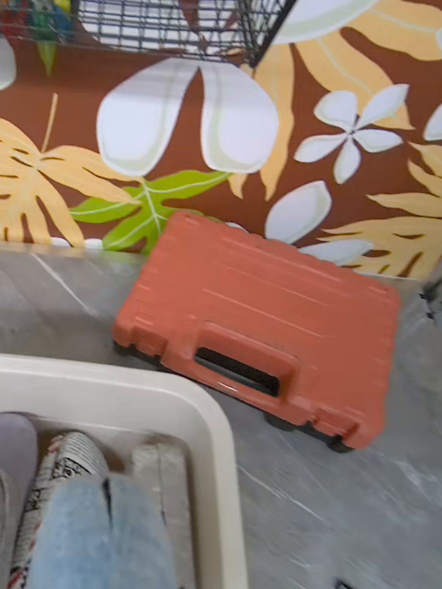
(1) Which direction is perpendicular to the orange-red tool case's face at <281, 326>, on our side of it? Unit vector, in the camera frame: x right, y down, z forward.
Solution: [0.29, -0.64, -0.71]
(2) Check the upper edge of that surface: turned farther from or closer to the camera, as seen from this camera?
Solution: Farther from the camera
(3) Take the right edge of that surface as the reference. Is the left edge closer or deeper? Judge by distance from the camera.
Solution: Closer
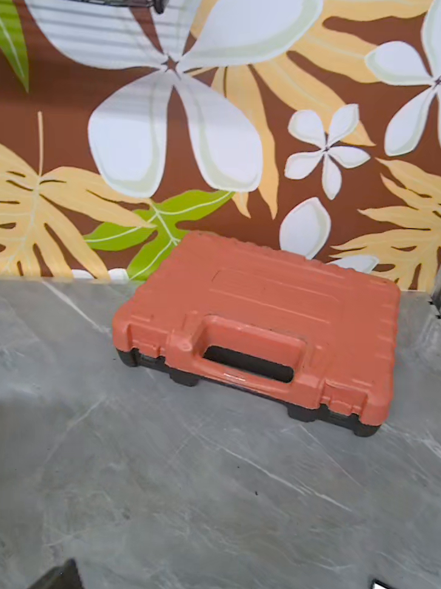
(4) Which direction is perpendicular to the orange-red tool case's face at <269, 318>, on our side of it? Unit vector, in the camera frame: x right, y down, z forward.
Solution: [0.03, -0.81, -0.59]
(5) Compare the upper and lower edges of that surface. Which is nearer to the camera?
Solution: The lower edge
